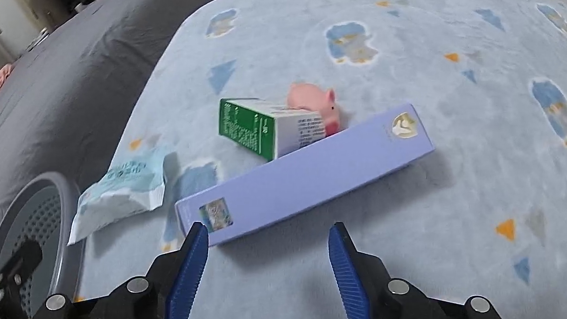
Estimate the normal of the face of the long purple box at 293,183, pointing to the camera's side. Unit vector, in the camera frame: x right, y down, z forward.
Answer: (-0.20, -0.41, -0.89)
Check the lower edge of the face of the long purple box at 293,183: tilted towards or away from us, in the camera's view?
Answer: Towards.
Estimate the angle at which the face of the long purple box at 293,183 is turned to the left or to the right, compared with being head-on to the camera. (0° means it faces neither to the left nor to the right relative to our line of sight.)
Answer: 10 degrees left.
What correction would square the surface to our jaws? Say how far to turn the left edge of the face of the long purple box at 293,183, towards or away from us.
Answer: Turn it 14 degrees towards us.
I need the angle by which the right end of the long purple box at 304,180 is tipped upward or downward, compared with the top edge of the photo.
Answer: 24 degrees up.
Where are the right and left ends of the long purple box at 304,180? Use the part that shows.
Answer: 424,125 and 182,231
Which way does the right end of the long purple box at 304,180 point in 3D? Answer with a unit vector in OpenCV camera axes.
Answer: (0.91, -0.40, -0.02)
